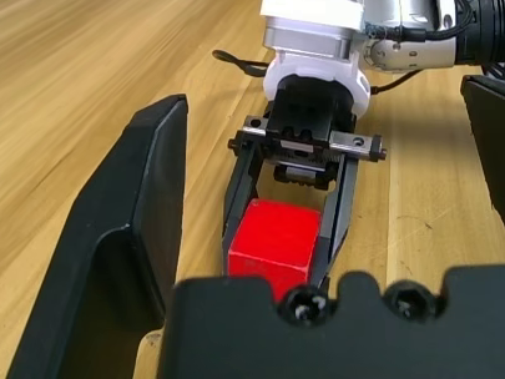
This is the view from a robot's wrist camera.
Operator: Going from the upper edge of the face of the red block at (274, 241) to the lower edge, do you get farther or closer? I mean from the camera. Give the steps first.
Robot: Normal (right, down, forward): x=-0.02, y=-0.75, z=-0.66
Result: closer
